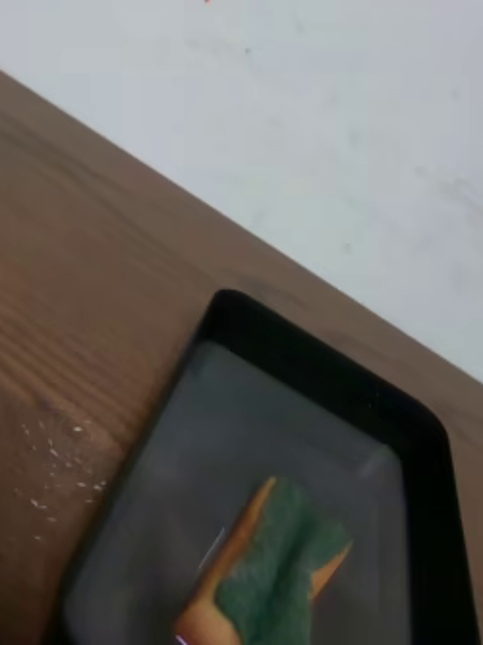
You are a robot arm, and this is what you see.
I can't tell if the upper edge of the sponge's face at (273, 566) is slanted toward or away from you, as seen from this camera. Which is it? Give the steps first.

Normal (right, down, forward): (0.45, -0.71, -0.54)
Result: away from me

